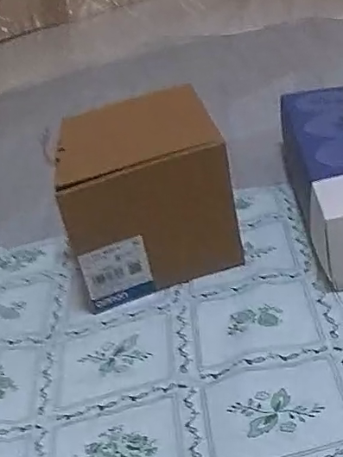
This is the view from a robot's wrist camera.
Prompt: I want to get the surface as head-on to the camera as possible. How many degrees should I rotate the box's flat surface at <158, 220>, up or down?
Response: Turn it up by 23 deg.

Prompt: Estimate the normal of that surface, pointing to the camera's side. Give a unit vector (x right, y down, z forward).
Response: (0.14, 0.40, -0.90)

